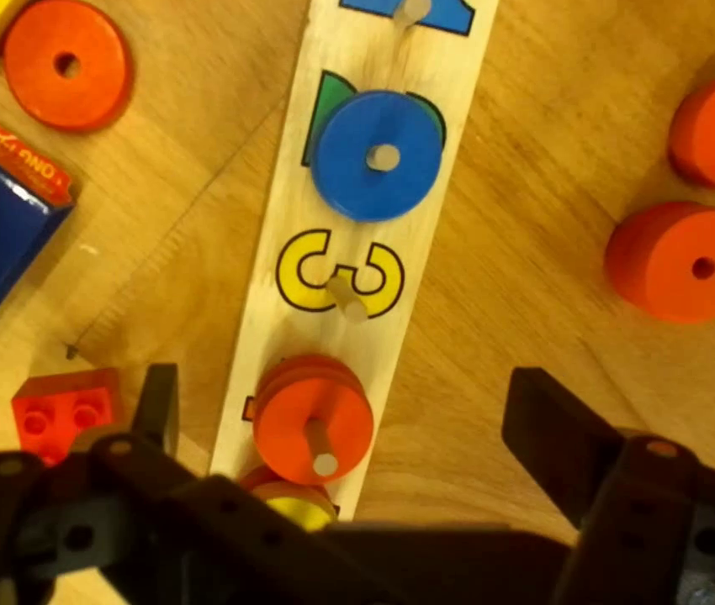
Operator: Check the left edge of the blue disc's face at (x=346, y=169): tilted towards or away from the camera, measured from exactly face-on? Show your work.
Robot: Normal (right, down, forward): x=0.24, y=0.28, z=-0.93
Result: towards
